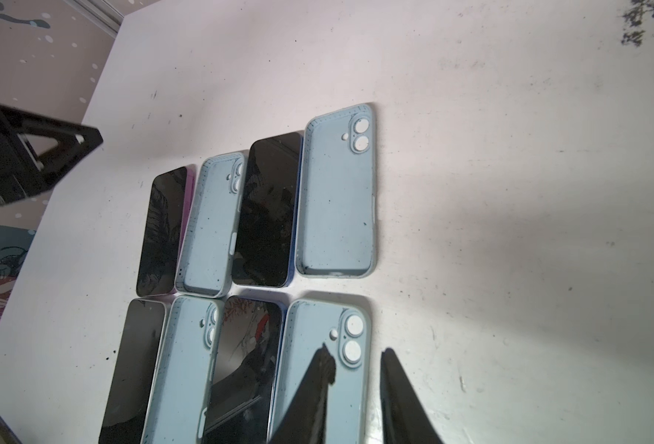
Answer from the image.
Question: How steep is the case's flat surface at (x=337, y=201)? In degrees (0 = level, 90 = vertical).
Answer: 1°.

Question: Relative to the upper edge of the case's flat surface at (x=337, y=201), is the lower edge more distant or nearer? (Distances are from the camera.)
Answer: Nearer.

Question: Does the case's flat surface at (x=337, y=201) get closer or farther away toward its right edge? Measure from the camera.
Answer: Closer.

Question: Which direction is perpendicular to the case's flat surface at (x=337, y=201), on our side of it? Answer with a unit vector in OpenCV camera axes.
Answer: (-0.47, -0.24, -0.85)

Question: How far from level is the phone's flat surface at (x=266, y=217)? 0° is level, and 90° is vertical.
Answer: 1°.

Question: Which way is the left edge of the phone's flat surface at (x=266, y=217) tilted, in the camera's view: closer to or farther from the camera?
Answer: Farther.

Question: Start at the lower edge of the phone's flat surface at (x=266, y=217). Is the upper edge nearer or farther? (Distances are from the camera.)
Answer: Farther.

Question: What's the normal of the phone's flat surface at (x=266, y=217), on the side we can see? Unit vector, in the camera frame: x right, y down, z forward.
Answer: (-0.47, -0.22, -0.85)

